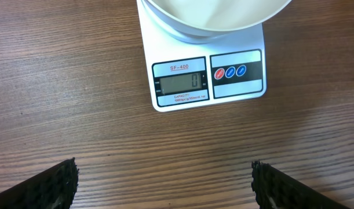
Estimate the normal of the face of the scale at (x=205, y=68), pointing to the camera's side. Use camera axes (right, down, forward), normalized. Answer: [0.11, 0.15, -0.98]
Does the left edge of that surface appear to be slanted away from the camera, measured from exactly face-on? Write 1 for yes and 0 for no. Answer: 0
